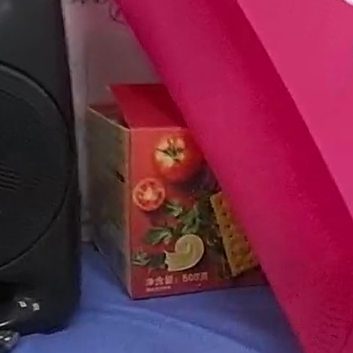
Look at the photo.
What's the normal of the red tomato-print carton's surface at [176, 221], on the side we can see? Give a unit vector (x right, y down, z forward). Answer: (0.31, 0.24, -0.92)
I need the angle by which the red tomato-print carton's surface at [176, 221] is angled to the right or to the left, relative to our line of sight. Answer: 19° right
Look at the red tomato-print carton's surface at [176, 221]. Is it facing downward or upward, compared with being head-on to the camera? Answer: down
